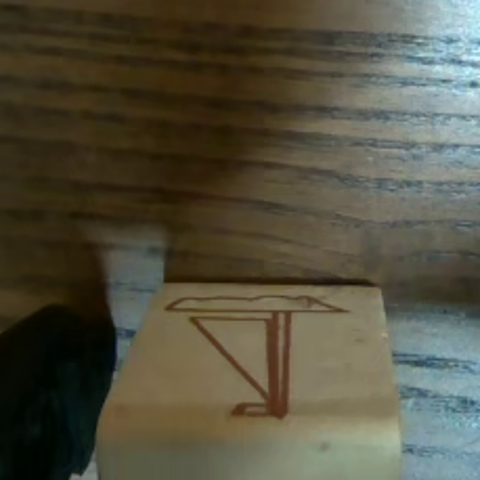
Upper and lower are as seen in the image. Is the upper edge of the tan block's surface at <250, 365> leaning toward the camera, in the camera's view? no
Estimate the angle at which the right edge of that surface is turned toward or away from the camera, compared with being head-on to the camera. toward the camera by 1 degree
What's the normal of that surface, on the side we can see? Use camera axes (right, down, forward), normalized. x=-0.01, y=-0.90, z=-0.43
